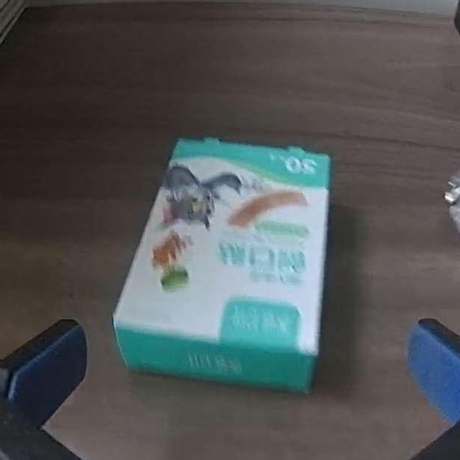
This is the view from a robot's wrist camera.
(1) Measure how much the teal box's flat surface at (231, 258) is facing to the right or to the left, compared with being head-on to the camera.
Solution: to the left by 1 degree
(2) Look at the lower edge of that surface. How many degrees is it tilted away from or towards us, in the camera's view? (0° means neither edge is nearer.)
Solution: towards us by 38 degrees
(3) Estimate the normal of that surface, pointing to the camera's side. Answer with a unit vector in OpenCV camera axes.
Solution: x=-0.02, y=-0.66, z=-0.75
